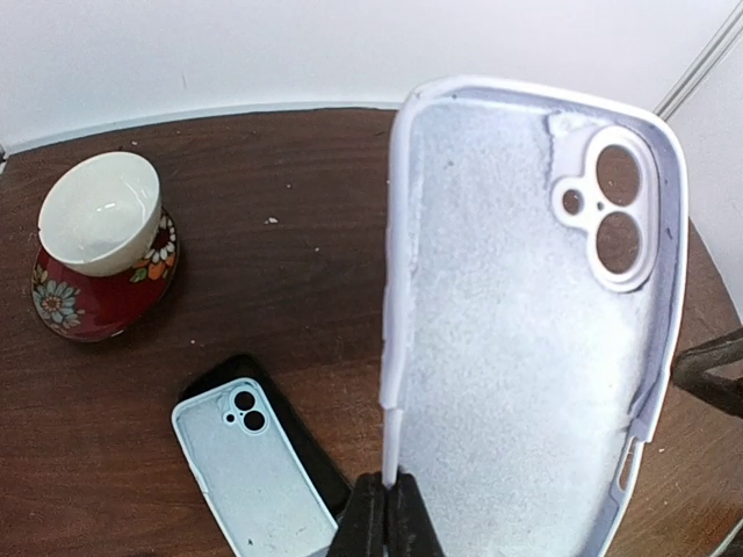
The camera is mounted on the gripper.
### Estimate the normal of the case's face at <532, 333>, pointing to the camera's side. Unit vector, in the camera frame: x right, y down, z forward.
[-0.02, 0.14, -0.99]

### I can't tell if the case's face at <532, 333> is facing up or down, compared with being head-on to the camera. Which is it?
Down

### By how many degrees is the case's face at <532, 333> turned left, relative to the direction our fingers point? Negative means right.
-1

